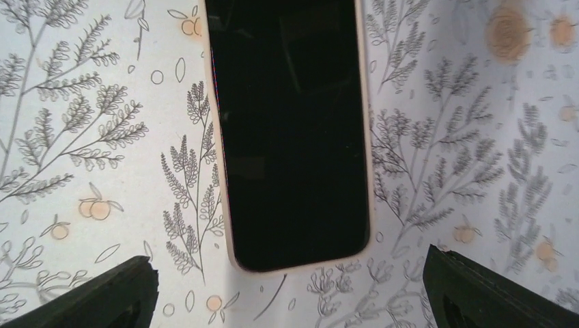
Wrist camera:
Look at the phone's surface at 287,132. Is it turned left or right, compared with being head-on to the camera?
right
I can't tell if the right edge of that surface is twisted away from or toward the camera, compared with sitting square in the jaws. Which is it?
away
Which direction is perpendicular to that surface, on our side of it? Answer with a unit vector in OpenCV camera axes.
[0.15, 0.11, -0.98]
